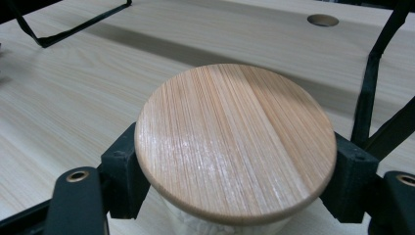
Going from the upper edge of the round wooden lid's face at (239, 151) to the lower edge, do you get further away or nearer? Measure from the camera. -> Nearer.
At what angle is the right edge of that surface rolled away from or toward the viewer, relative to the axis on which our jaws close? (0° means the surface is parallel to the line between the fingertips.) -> 0 deg.
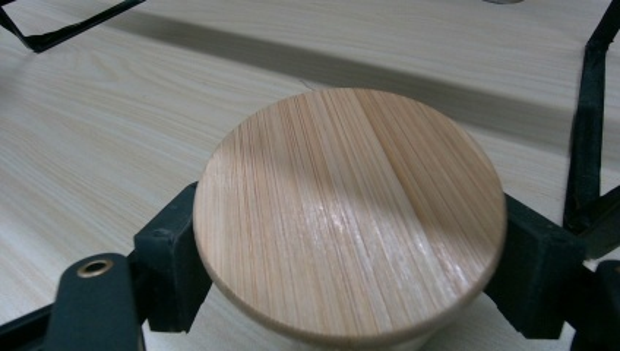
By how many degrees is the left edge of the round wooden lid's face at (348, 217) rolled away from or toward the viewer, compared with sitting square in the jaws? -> Away by 4 deg.
